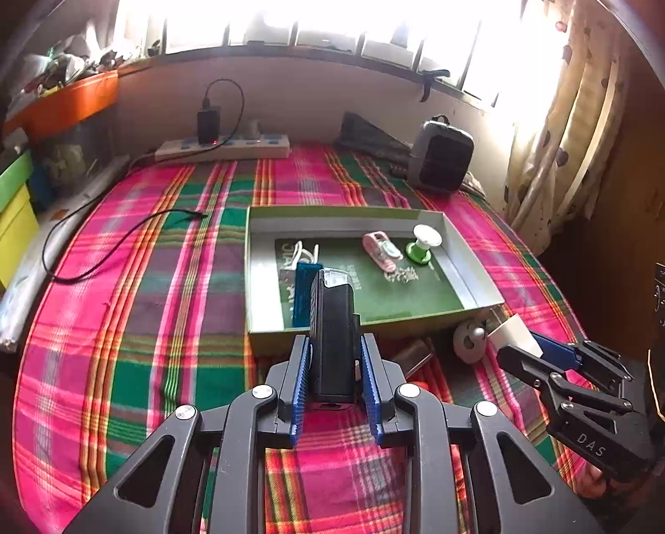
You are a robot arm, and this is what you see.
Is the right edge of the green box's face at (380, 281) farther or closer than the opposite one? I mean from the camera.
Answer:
Farther
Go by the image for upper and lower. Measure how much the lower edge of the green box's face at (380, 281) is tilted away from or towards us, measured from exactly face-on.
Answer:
43 deg towards
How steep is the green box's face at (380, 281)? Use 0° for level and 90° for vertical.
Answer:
1 deg
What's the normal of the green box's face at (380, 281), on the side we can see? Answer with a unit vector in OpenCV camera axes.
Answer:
(0.18, -0.69, -0.70)
